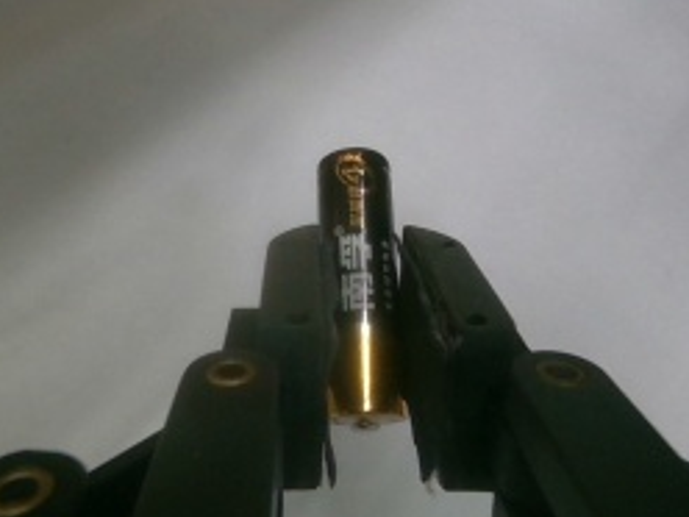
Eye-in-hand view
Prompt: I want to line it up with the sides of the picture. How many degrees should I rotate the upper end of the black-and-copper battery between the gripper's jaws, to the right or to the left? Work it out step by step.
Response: Ends: upper 354,148; lower 369,426
Result: turn it right by 3 deg

